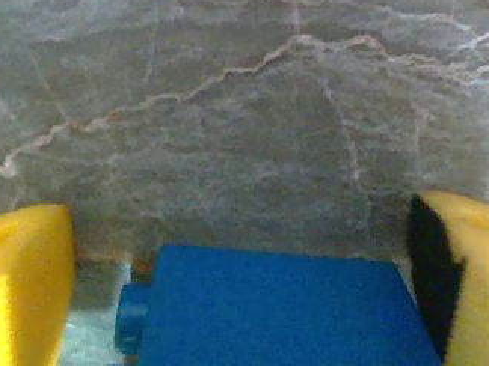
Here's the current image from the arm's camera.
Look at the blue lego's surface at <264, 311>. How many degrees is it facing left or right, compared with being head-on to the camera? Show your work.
Normal (right, down, forward): (0.10, -0.84, -0.53)
Result: 9 deg right.
